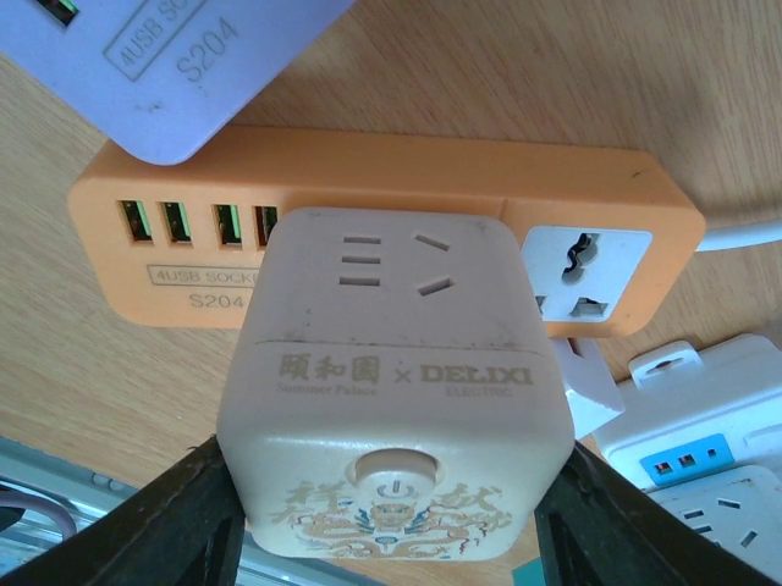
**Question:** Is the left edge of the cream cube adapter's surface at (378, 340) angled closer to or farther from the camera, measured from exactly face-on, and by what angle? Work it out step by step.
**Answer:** Normal (right, down, forward): (0.07, -0.70, -0.71)
Result: Closer by 4 degrees.

